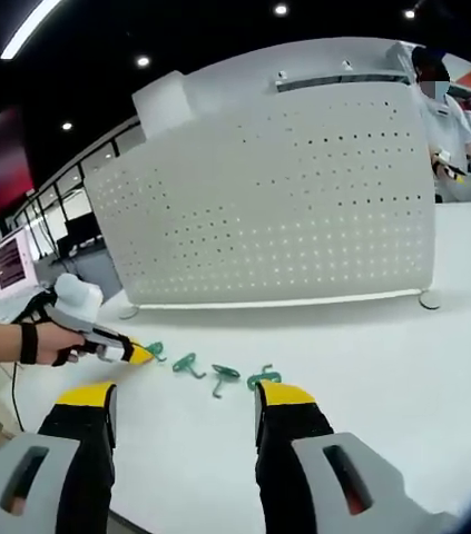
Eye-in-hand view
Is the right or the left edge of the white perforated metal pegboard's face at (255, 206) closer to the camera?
The right edge
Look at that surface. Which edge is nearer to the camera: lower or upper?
The upper edge
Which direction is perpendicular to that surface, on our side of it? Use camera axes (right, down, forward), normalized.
(-0.27, 0.41, -0.87)
